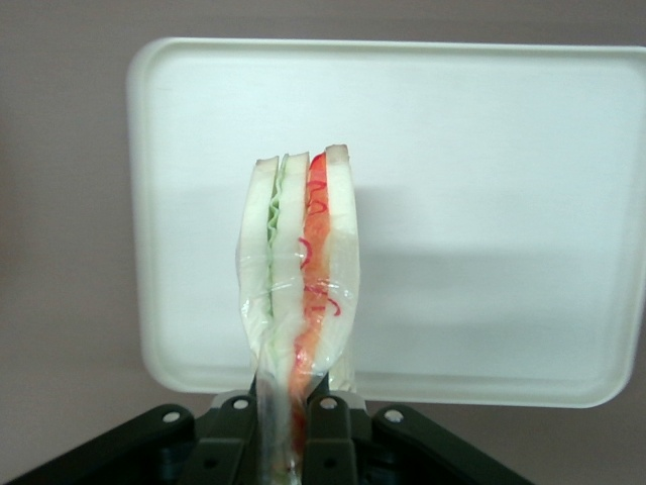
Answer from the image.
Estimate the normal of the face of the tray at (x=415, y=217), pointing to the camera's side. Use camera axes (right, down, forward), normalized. (-0.04, 0.16, -0.99)
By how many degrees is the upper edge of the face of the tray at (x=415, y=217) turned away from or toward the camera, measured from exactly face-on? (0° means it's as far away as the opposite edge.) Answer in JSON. {"direction": "toward", "degrees": 6}
